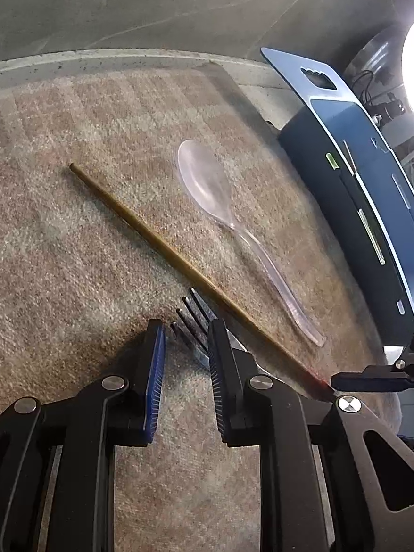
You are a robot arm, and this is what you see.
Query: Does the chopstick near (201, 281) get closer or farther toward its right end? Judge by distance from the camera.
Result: Farther.
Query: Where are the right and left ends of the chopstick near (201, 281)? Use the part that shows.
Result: (333, 394) and (69, 164)
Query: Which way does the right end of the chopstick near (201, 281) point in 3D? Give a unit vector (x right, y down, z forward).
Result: [0.71, 0.63, 0.30]
